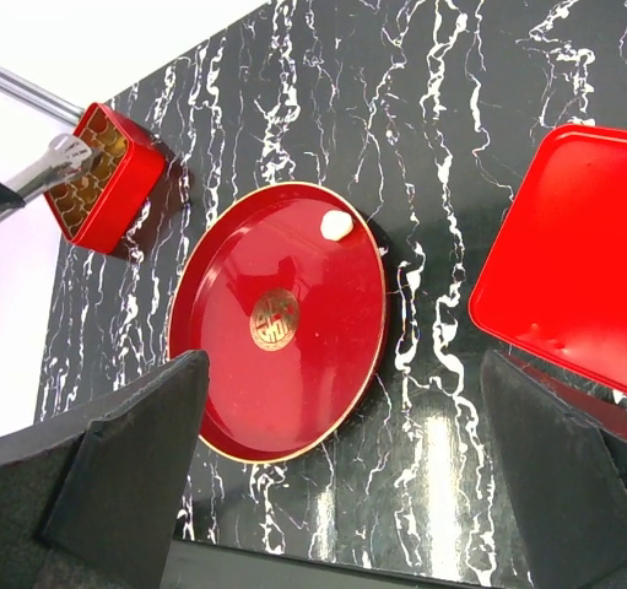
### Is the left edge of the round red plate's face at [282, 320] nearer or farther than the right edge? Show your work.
Normal (right, down, forward): [-0.60, -0.21, -0.77]
Result: Farther.

